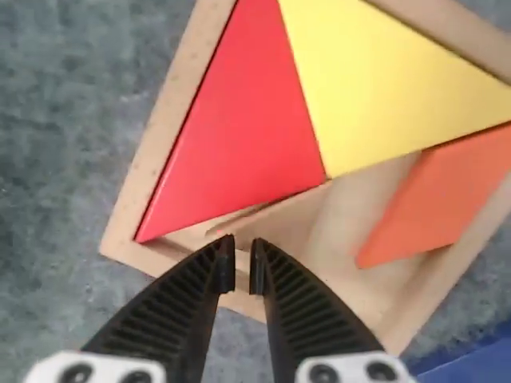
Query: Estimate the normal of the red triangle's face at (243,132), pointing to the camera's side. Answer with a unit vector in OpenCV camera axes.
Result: (0.00, 0.26, -0.97)
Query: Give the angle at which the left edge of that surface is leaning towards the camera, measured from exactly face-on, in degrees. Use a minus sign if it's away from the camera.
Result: -2
